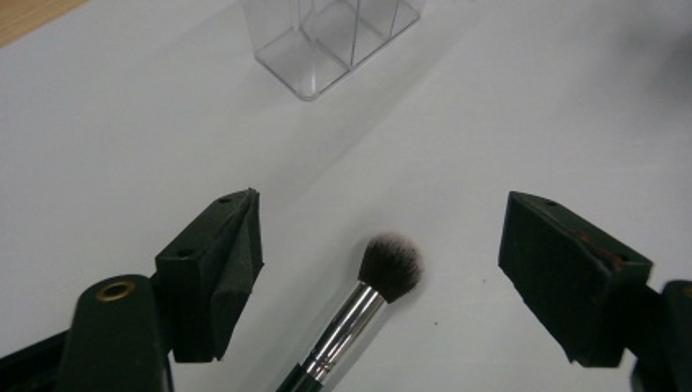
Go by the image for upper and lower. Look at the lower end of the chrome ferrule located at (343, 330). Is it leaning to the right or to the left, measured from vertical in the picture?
to the left
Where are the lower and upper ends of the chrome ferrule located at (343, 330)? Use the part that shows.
(310, 373) and (374, 290)
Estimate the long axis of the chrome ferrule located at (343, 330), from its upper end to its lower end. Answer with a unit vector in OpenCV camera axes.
[-0.63, 0.72, -0.28]
